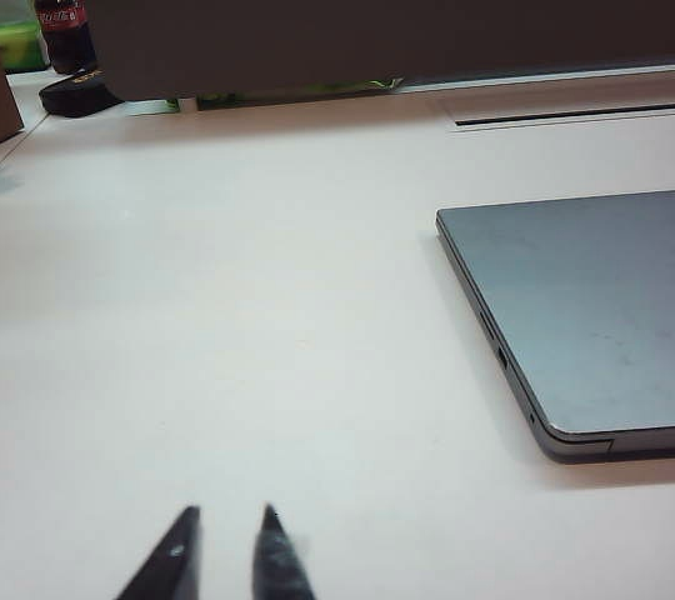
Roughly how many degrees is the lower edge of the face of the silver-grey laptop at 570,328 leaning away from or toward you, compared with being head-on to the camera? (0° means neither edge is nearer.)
53 deg toward
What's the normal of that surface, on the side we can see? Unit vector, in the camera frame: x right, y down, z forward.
[-0.04, -0.81, -0.58]
